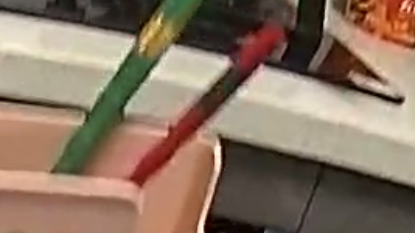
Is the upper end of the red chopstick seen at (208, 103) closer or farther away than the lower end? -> Closer.
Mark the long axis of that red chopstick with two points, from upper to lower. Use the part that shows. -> (283, 23) and (133, 184)
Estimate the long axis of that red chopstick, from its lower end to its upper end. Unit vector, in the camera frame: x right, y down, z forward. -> [0.66, -0.72, -0.20]
